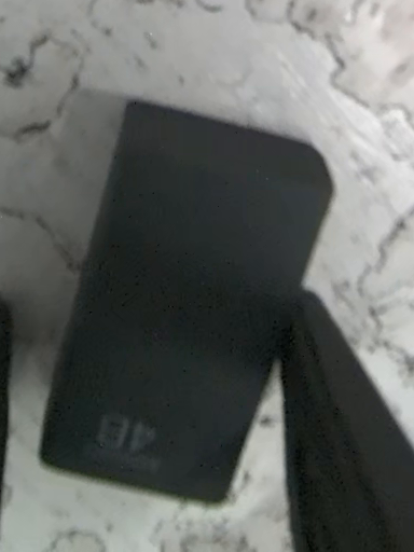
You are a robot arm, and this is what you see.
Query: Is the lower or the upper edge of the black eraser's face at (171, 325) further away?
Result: The lower edge
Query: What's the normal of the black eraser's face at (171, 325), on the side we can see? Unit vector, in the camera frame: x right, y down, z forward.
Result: x=0.09, y=0.63, z=-0.77
